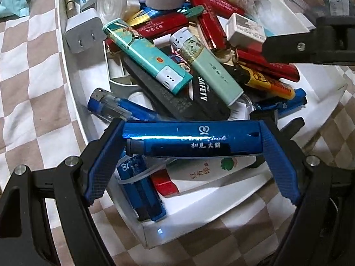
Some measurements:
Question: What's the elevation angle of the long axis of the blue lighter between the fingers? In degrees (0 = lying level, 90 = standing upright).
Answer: 15 deg.

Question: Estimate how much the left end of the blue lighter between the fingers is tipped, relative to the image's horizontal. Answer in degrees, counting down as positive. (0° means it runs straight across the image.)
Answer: 0

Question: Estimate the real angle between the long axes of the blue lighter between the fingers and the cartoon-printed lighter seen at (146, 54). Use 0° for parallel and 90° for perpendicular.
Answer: 41 deg.

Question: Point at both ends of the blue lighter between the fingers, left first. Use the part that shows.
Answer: (122, 137) and (265, 137)

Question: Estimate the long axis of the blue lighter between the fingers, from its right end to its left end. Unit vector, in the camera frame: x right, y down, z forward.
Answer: [-1.00, -0.01, 0.10]

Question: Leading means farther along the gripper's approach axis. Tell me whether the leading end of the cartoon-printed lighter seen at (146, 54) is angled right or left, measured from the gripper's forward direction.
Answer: Left.

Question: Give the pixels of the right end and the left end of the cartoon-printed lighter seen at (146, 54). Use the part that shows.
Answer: (184, 87) and (108, 20)

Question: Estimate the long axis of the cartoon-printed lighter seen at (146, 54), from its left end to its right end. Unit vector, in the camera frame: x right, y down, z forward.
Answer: [0.75, 0.66, -0.01]

